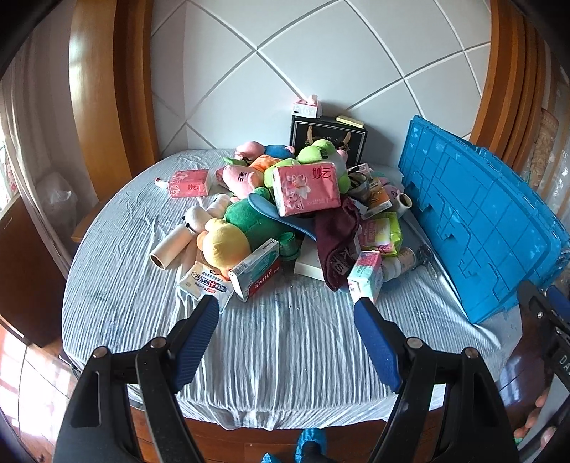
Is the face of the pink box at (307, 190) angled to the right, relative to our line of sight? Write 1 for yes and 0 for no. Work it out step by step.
Normal (right, down, forward): (0.10, -0.04, -0.99)
Result: 1
